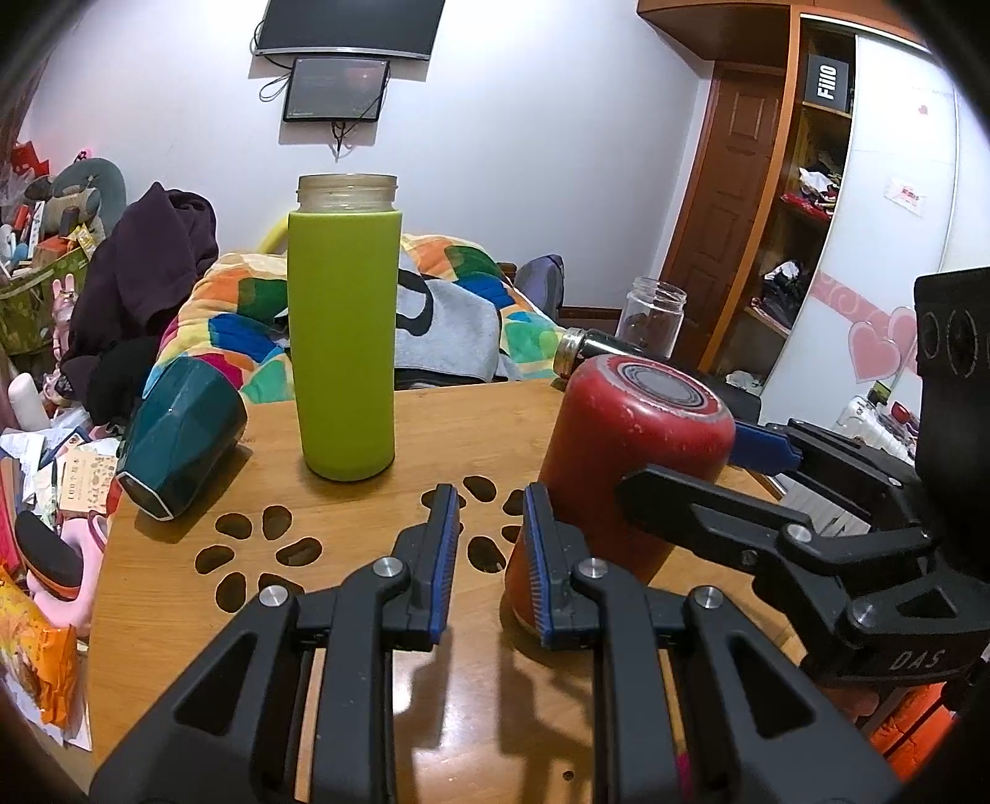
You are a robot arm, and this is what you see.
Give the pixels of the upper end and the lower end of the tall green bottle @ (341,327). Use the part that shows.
(347,174) and (352,481)

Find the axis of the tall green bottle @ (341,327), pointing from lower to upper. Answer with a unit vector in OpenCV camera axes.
(0.15, -0.85, -0.51)

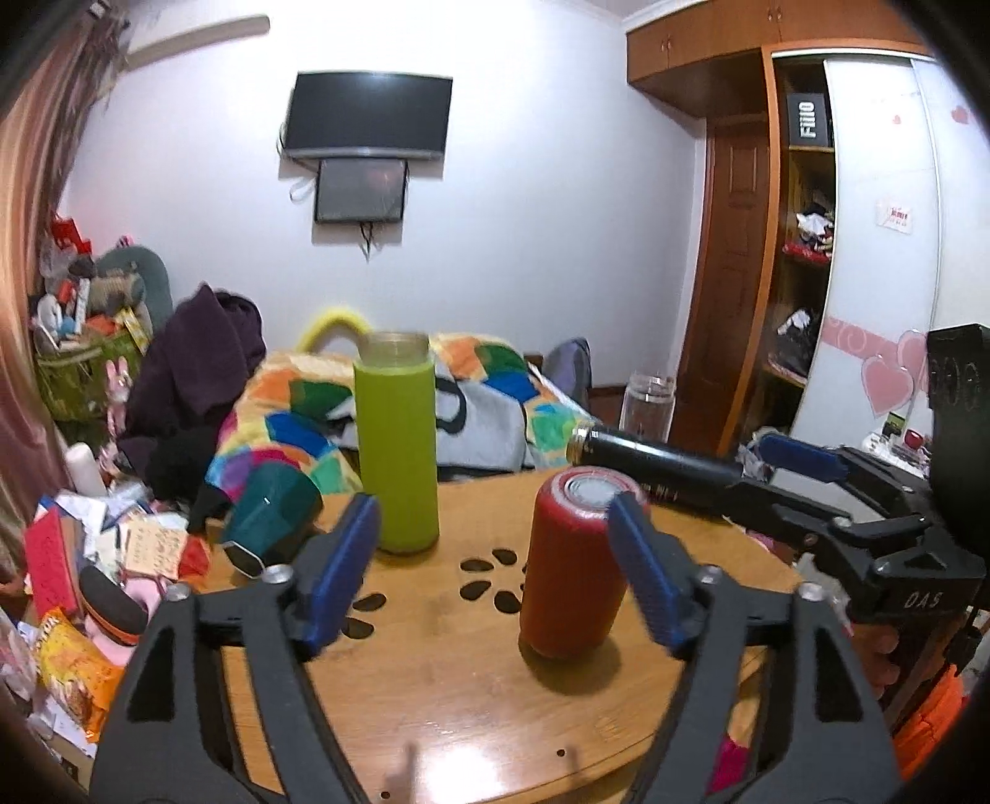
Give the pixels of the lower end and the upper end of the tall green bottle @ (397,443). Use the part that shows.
(416,554) and (384,330)

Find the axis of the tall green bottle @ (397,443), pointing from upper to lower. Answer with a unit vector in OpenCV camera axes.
(0.03, 0.94, 0.34)

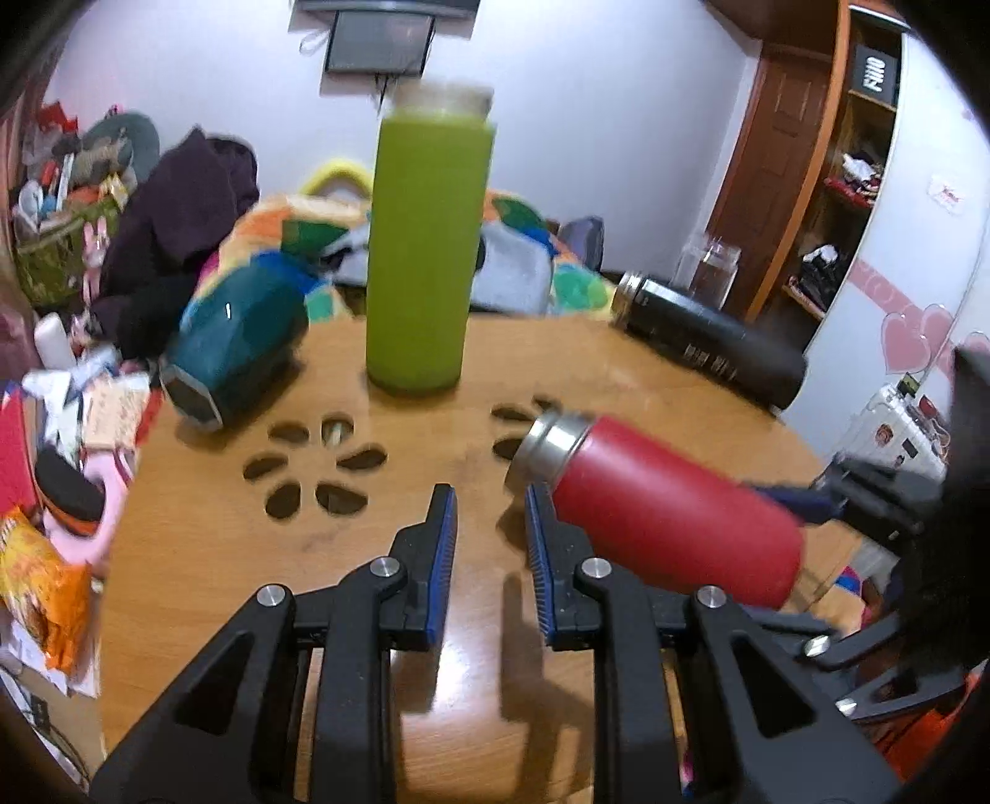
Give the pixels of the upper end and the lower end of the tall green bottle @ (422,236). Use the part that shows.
(445,82) and (411,393)

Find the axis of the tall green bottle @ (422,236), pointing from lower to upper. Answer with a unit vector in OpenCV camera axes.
(0.17, -0.78, -0.61)

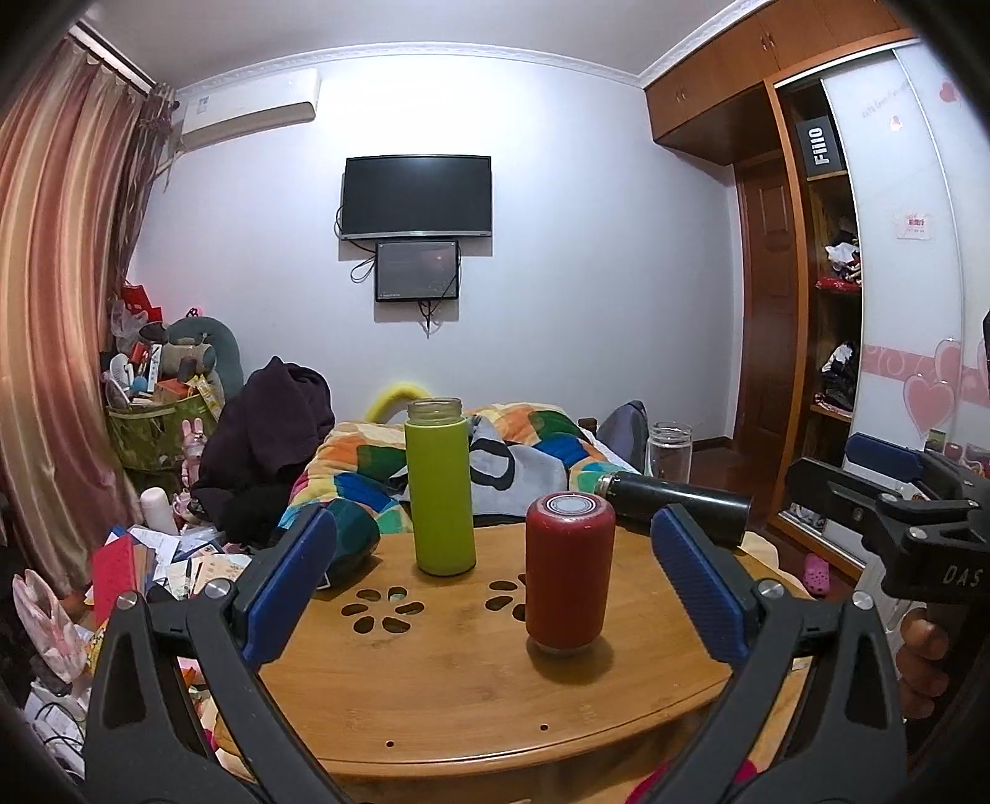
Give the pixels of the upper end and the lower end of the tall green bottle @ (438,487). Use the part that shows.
(431,398) and (448,575)

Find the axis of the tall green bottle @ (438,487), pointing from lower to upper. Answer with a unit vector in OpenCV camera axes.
(-0.04, -0.99, -0.15)

